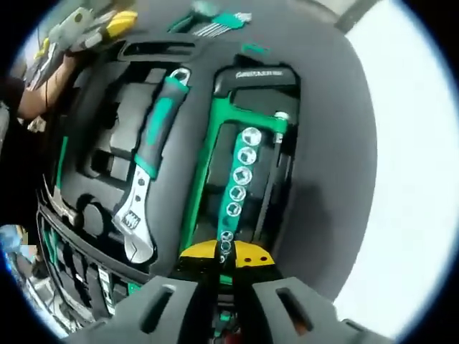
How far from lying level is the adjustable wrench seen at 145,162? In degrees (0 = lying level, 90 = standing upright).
1 degree
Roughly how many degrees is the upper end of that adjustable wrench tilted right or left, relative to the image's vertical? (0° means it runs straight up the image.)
16 degrees right
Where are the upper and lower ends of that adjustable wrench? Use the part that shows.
185,68 and 130,262
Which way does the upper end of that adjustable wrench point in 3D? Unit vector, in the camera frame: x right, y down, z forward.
(0.27, -0.96, 0.06)
